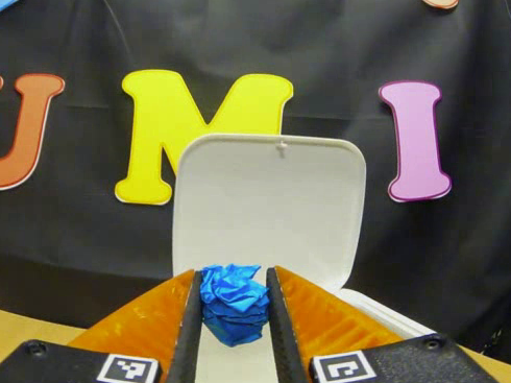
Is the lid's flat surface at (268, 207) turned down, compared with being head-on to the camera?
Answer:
yes
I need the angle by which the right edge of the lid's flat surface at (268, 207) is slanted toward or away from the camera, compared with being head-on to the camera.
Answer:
away from the camera by 12 degrees
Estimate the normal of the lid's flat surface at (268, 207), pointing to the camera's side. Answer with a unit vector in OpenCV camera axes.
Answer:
x=0.17, y=0.14, z=-0.97
